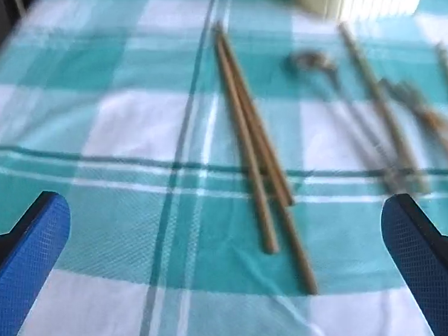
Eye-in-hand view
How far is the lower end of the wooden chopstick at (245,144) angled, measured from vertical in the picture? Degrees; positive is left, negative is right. -15
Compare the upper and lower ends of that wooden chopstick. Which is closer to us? Lower.
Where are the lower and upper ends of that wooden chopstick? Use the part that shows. (274,253) and (216,34)
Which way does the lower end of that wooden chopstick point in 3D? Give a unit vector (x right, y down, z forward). x=0.16, y=0.80, z=-0.57
